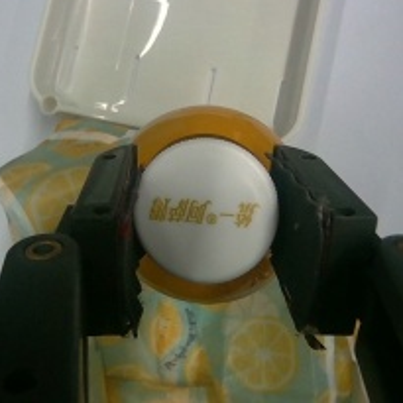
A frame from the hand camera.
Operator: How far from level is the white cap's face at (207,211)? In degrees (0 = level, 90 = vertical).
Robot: 8°
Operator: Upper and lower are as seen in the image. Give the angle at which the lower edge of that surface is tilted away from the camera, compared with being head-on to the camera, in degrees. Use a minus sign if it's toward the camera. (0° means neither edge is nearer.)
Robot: 7
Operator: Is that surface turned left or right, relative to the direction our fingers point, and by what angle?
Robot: 4° left
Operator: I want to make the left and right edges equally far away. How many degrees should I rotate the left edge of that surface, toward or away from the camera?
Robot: Turn it 2° away from the camera
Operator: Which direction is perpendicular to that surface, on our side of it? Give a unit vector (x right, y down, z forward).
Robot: x=0.02, y=0.09, z=-1.00
